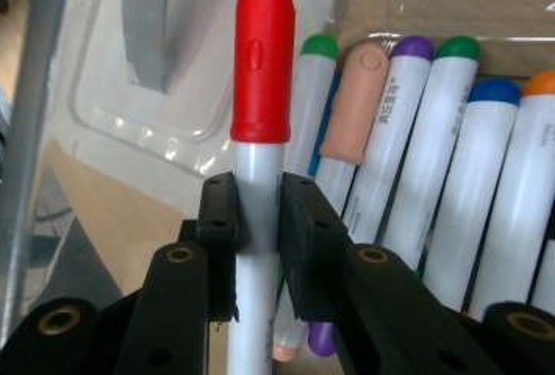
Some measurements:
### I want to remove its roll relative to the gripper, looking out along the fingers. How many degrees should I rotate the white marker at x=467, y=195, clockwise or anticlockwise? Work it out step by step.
Ends: upper x=498, y=78; lower x=438, y=304
Axis, lower to upper (right, down, forward): (0.22, -0.98, -0.04)
Fingers: (-0.15, -0.31, 0.94)
Result: turn it anticlockwise by 12°

